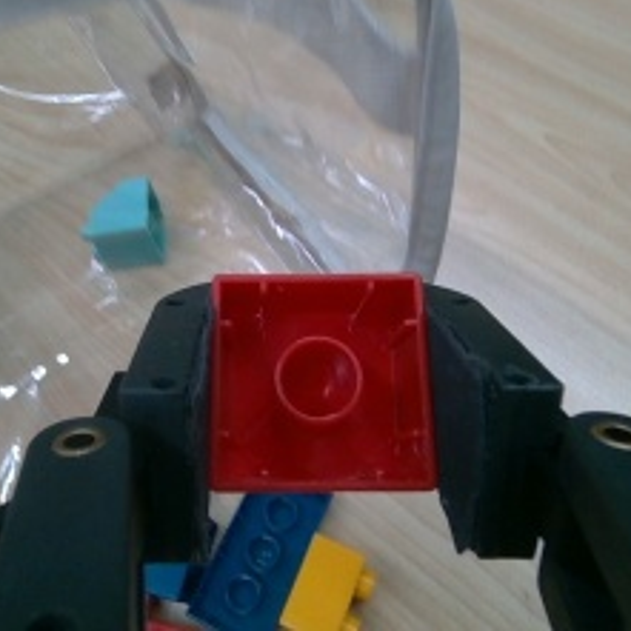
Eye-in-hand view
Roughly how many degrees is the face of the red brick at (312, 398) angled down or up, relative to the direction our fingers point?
Up by 33°.

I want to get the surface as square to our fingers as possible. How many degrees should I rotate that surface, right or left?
Turn it right by 2°.

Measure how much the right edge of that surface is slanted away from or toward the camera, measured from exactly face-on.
Away by 3°.

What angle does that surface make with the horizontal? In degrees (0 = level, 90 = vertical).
15°.

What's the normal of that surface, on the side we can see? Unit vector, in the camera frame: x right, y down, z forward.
[0.06, -0.21, -0.98]

